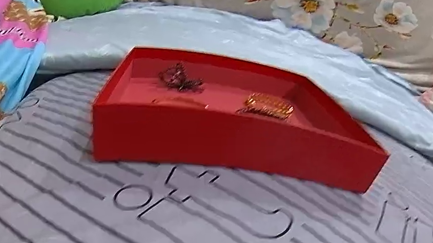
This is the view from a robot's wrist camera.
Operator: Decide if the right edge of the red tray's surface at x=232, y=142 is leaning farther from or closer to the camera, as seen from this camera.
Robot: farther from the camera
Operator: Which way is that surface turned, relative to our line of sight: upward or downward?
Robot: downward
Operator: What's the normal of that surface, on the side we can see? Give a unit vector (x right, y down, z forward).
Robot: (0.10, 0.44, -0.89)
